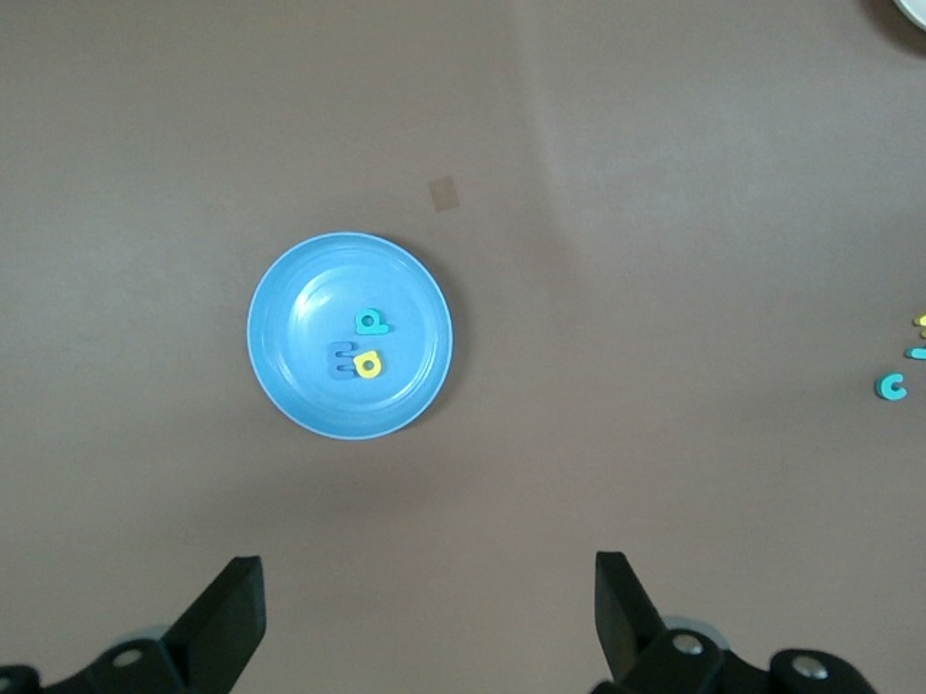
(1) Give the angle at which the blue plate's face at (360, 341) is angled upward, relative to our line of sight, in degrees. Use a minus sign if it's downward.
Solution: -6
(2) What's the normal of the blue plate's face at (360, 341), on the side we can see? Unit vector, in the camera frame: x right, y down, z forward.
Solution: [-0.07, 0.12, -0.99]
